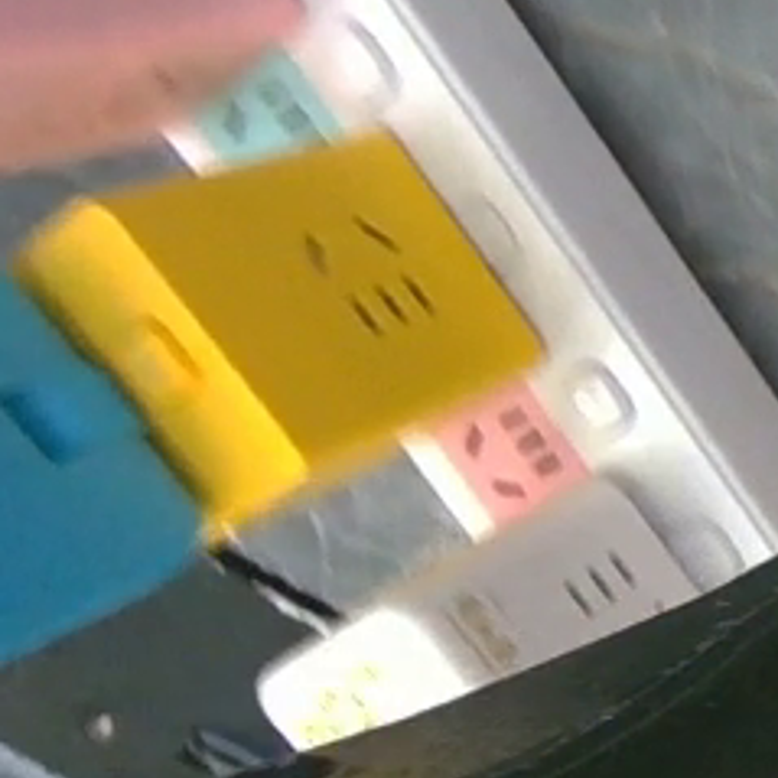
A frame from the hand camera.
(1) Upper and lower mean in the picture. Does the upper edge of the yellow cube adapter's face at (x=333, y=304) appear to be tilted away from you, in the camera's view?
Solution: yes
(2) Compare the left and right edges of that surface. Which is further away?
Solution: the right edge
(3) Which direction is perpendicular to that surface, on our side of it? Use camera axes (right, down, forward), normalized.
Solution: (0.49, -0.38, -0.78)
